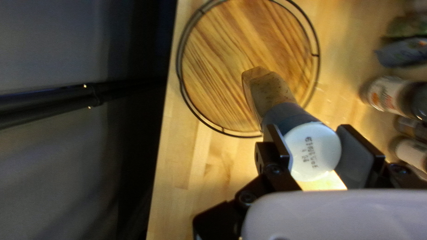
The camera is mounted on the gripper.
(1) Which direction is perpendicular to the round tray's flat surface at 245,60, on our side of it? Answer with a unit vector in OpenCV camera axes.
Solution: [-0.04, 0.23, -0.97]
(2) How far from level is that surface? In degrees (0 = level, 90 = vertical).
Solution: 0°
